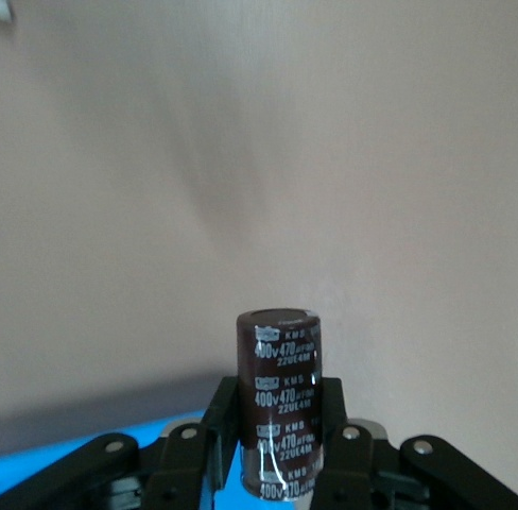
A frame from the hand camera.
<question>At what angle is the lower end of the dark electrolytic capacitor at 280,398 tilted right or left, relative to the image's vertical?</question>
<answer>1° right</answer>
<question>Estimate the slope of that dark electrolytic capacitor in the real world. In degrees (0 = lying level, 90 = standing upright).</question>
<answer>9°</answer>
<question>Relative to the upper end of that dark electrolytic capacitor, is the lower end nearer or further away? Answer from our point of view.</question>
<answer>Further away</answer>
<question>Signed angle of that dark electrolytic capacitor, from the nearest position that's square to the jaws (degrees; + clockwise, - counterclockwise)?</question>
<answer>0</answer>
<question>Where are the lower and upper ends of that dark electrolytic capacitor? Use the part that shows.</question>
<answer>282,500 and 279,308</answer>
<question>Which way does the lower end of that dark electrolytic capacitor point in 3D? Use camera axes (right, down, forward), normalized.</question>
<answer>[0.02, 1.00, 0.07]</answer>
